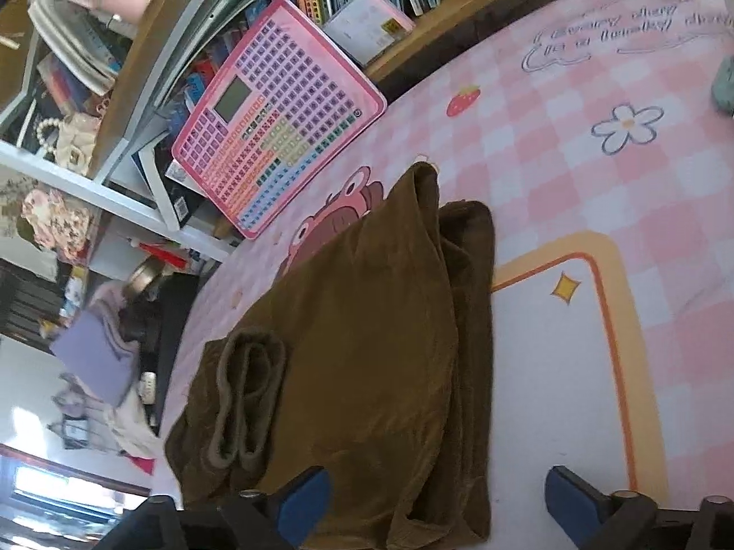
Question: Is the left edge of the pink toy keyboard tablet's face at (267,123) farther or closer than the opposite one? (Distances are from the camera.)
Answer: Farther.

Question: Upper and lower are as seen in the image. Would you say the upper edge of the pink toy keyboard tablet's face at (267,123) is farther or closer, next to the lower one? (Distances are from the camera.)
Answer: Closer.

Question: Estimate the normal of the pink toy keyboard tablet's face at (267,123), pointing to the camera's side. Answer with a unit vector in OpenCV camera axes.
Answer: (-0.38, 0.50, -0.78)

